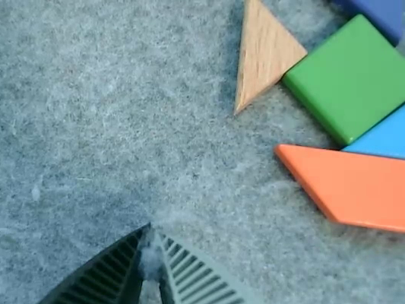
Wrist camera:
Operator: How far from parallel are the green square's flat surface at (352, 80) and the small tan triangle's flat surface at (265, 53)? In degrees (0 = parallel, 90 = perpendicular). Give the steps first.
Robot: Normal (right, down, forward): (-0.01, -0.17, -0.98)
Other normal: (0.02, -0.20, -0.98)
Result: 2 degrees
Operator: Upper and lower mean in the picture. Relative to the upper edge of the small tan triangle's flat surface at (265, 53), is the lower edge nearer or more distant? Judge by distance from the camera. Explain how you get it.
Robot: Normal (right, down, forward): (0.02, -0.20, -0.98)
Result: nearer
